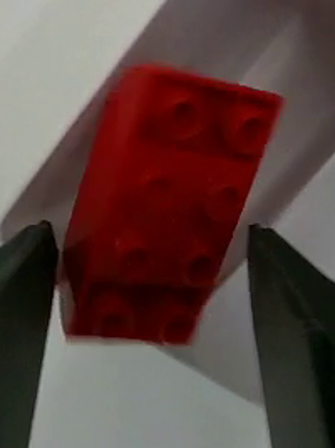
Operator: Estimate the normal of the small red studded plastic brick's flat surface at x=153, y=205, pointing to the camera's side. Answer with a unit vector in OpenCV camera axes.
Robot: x=0.14, y=0.36, z=-0.92
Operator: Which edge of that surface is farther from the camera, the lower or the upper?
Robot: Lower.
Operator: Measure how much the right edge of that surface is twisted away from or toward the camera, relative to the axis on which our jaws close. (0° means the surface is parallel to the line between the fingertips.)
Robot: 9 deg away.
